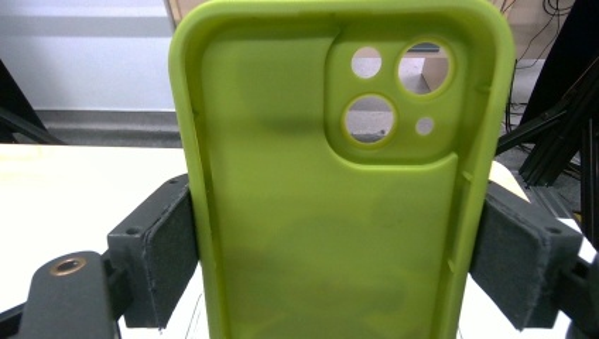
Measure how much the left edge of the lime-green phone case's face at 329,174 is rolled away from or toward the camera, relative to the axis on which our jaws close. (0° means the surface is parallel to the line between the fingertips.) away from the camera by 2 deg
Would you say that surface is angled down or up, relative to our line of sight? down
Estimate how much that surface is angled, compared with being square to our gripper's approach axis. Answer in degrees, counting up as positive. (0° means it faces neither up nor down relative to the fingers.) -1
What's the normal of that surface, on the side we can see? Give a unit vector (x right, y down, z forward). x=-0.04, y=0.31, z=-0.95
